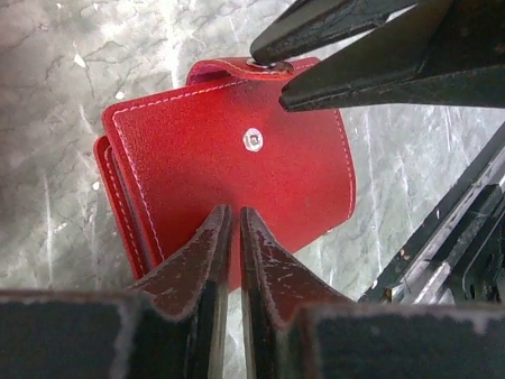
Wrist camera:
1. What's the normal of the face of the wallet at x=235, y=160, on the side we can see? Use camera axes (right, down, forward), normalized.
x=0.63, y=0.00, z=-0.77
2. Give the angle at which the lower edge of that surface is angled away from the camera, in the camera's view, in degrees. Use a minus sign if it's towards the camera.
-4
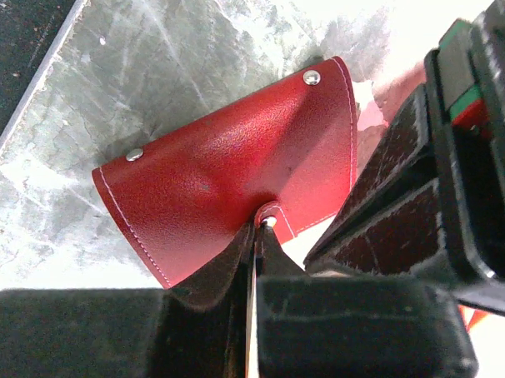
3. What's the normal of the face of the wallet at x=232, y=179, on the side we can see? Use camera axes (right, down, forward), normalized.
x=0.34, y=0.47, z=-0.82
